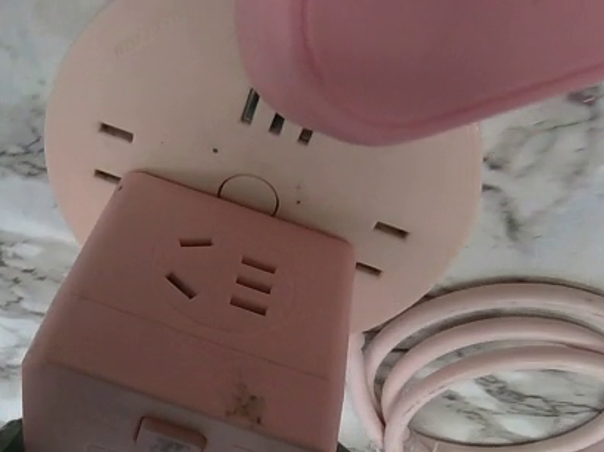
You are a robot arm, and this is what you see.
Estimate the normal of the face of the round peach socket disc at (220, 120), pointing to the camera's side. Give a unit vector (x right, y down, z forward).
[-0.09, 0.50, -0.86]
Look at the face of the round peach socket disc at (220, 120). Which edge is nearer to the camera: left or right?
Right
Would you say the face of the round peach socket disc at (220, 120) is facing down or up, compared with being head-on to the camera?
Down
